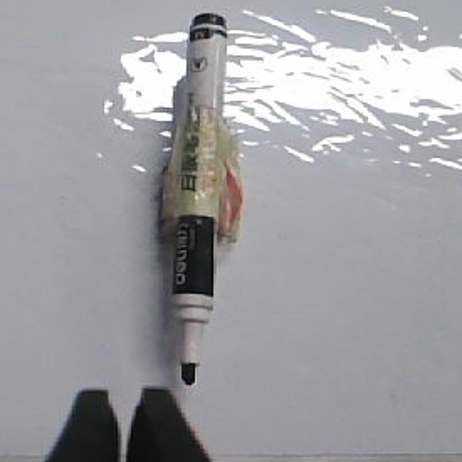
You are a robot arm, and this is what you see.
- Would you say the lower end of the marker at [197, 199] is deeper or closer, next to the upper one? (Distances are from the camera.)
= Closer.
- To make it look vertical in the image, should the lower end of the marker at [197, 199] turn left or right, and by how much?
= Turn it right by 3°.
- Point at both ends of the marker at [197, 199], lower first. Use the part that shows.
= [188, 384] and [206, 13]
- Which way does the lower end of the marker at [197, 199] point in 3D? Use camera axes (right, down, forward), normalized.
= (-0.03, 0.96, -0.29)
